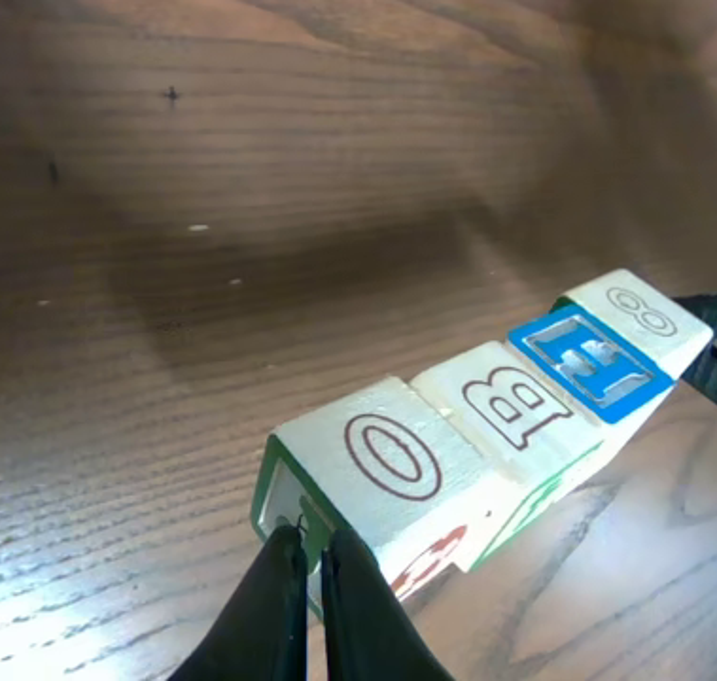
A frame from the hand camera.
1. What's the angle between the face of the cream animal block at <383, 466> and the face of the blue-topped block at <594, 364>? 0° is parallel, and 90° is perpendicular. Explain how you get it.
Normal (right, down, forward): (0.24, -0.67, -0.70)
Other normal: (0.28, -0.69, -0.67)
Result: 3 degrees
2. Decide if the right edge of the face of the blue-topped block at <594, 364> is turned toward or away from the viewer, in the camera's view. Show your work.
Normal (right, down, forward): (0.28, -0.69, -0.67)
Result: Away
